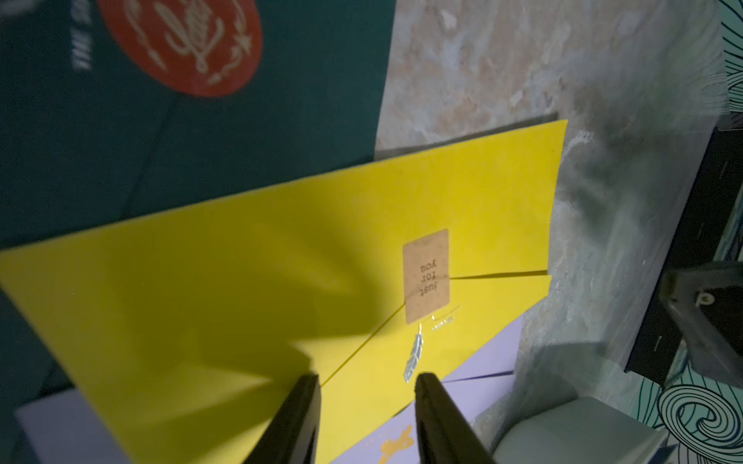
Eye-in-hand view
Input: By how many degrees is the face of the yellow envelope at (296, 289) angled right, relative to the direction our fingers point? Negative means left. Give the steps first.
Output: Normal (right, down, forward): x=0.49, y=0.24, z=-0.84
Fingers: x=-0.02, y=-0.44, z=0.90
Result: 29
